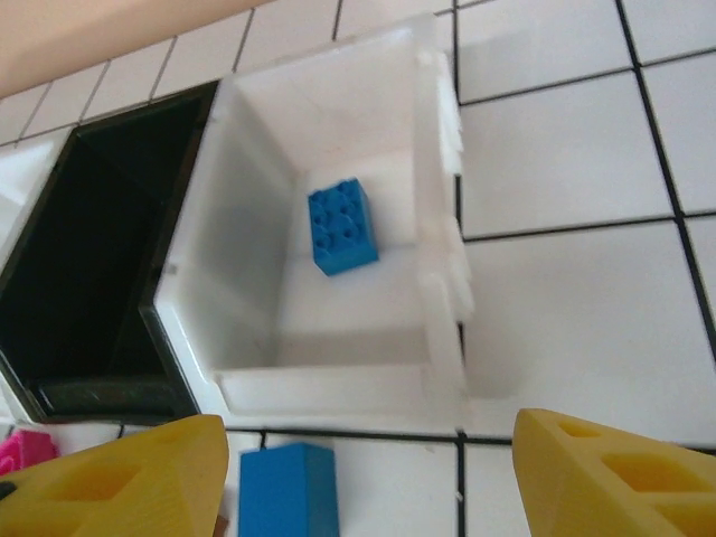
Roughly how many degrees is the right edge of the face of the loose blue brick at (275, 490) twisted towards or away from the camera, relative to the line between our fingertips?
19° towards
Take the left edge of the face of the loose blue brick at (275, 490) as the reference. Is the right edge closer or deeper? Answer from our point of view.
closer
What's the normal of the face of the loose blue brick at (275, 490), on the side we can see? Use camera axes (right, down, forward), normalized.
[-0.35, -0.44, -0.82]
